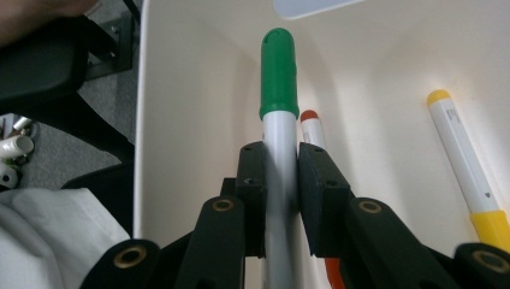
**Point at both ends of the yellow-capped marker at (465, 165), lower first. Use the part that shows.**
(501, 252) and (435, 90)

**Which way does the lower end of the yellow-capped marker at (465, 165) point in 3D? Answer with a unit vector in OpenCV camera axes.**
[0.13, 0.94, -0.32]

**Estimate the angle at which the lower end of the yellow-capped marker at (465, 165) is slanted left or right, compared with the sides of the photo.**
Right by 22 deg.

